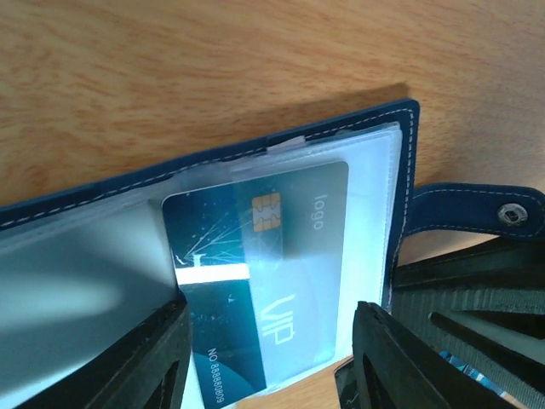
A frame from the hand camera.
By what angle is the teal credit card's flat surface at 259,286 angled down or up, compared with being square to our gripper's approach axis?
2° up
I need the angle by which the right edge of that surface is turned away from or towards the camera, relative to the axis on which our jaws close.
26° away
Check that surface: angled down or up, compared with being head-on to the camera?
down
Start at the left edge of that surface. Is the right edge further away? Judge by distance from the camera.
yes
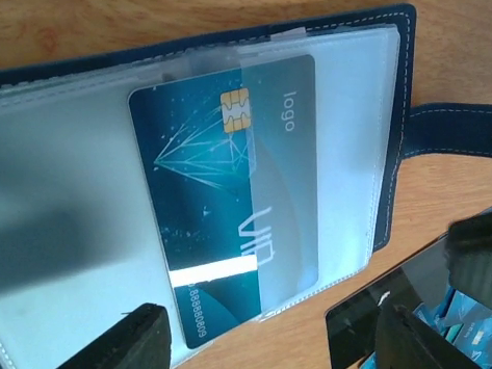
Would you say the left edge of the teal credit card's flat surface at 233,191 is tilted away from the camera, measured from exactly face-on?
no
